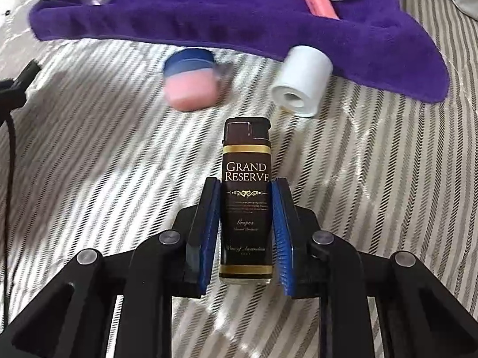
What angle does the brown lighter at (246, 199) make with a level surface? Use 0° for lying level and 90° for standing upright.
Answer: 1°
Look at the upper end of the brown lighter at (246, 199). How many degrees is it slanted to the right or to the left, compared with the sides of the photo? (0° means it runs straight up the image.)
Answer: 0°
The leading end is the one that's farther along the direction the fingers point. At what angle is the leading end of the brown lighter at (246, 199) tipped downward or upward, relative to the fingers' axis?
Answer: 47° up
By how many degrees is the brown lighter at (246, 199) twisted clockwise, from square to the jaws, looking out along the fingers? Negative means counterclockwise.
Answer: 0
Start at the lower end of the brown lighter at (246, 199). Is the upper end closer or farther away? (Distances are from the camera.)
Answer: farther away
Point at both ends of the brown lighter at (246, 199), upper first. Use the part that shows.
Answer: (246, 117) and (247, 281)
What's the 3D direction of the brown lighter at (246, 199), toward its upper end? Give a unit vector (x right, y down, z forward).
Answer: (0.01, -0.97, 0.26)
